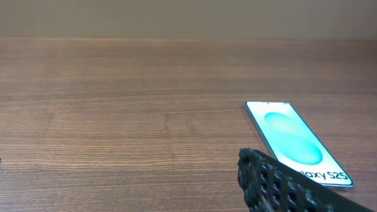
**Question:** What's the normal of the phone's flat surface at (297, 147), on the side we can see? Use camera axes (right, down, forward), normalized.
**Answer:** [0.12, -0.79, -0.60]

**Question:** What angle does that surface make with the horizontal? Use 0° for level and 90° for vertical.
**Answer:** 2°

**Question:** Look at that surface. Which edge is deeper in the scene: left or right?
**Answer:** the right edge

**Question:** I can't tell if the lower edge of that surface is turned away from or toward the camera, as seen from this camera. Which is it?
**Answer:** toward

